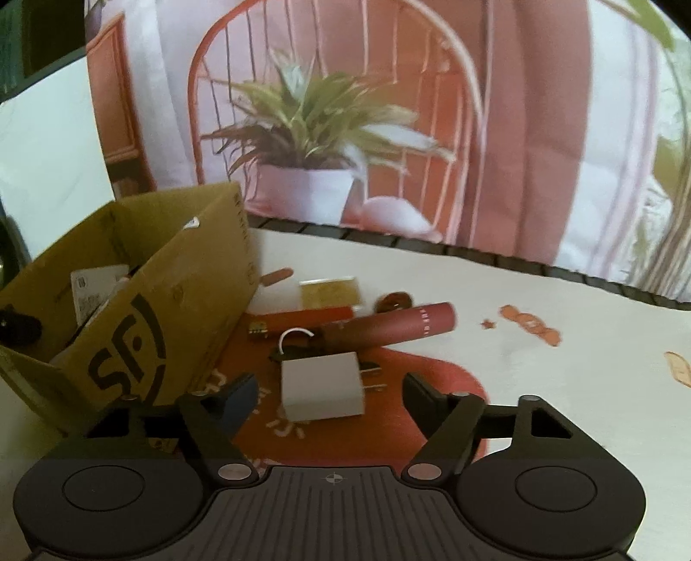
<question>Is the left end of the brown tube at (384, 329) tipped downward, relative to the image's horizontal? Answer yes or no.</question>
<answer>yes</answer>
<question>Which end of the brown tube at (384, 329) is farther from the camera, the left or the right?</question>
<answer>right</answer>
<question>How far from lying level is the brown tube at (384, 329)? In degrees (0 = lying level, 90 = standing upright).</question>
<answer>1°</answer>
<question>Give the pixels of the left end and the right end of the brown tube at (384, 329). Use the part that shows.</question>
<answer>(312, 343) and (455, 314)</answer>
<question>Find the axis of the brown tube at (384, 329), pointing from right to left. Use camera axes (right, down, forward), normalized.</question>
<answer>(-0.97, 0.15, -0.20)</answer>
